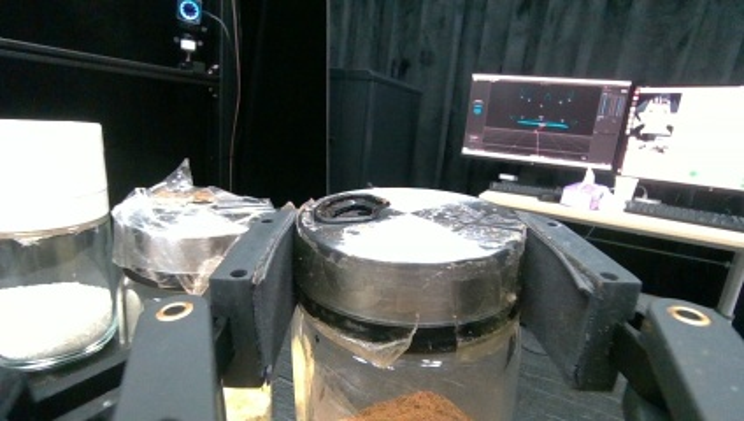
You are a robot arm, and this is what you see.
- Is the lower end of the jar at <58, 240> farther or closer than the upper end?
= farther
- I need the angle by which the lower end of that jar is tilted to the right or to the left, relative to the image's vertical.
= 0 deg
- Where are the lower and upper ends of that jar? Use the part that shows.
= <59, 365> and <57, 119>
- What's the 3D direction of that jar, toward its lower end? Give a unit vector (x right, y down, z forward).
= (-0.17, 0.96, 0.21)
